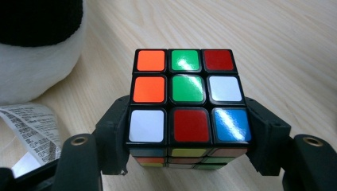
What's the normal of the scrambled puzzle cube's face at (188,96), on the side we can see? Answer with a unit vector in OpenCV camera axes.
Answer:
(0.01, -0.49, -0.87)
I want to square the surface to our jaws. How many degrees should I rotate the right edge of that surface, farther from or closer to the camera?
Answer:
0 deg.
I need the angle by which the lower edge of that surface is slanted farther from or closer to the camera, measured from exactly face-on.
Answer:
Closer by 29 deg.
